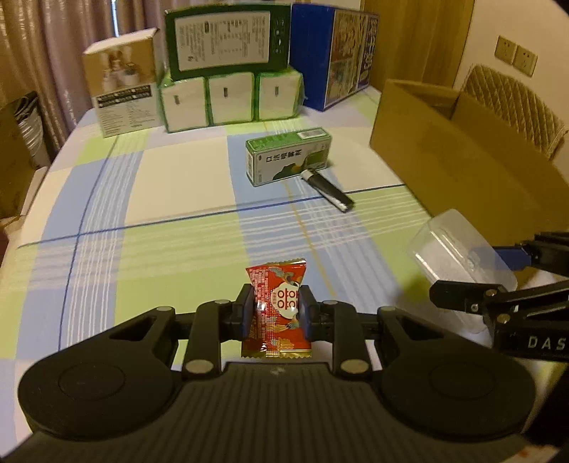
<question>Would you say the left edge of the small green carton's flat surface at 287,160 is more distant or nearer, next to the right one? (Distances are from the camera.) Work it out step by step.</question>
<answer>Normal (right, down, forward): x=0.45, y=0.70, z=-0.55
Result: nearer</answer>
